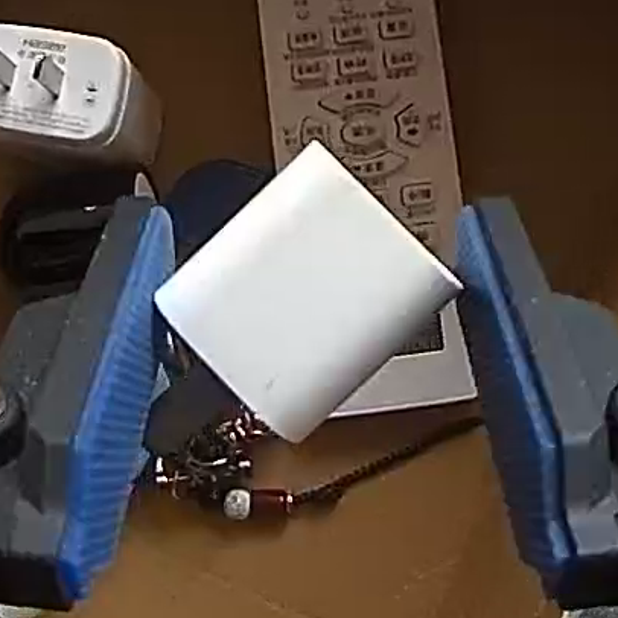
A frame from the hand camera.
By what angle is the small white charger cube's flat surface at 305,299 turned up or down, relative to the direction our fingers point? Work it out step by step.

Normal (right, down, forward): [-0.12, 0.04, -0.99]
Fingers: [0.01, -0.57, 0.82]
Result: 33° up

